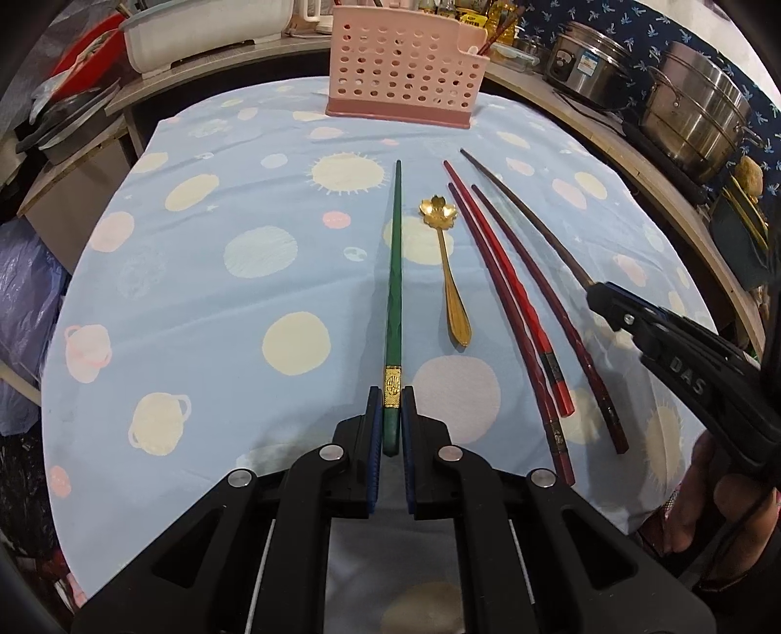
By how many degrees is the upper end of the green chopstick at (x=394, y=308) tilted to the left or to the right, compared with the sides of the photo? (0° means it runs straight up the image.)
right by 2°
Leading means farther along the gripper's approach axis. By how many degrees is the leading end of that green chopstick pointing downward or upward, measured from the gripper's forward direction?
up by 39°
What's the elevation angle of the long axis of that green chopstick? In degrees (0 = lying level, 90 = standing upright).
4°
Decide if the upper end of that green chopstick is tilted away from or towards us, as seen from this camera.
away
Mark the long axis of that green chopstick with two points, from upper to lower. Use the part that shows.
(x=398, y=160) and (x=390, y=456)
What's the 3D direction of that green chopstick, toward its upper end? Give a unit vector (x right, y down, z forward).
x=0.03, y=-0.81, z=0.58
